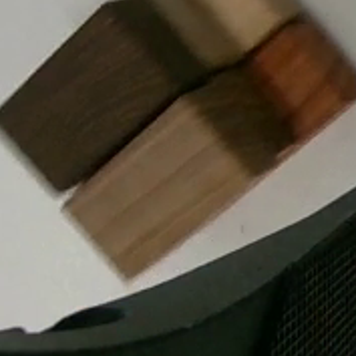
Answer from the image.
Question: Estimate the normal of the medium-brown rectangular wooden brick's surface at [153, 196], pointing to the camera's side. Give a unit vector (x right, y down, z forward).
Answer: x=-0.59, y=0.36, z=-0.72

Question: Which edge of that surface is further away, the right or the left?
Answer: Left.

